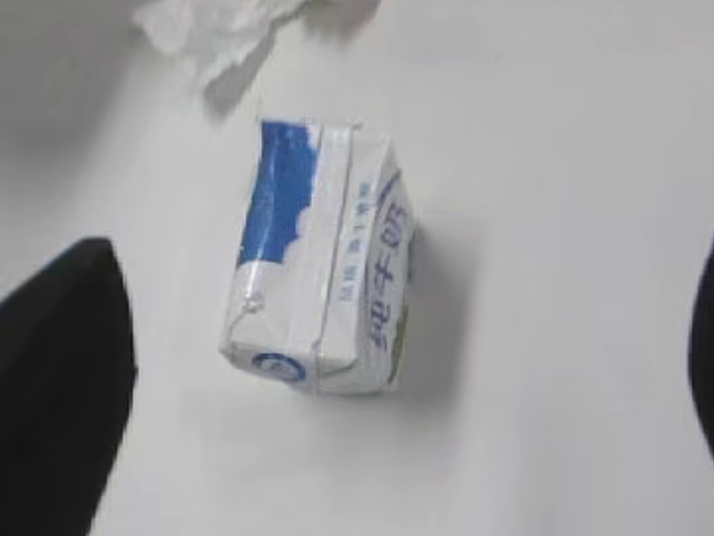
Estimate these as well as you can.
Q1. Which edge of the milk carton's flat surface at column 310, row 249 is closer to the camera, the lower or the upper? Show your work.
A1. Normal (right, down, forward): (0.02, -0.23, -0.97)
Result: the lower edge

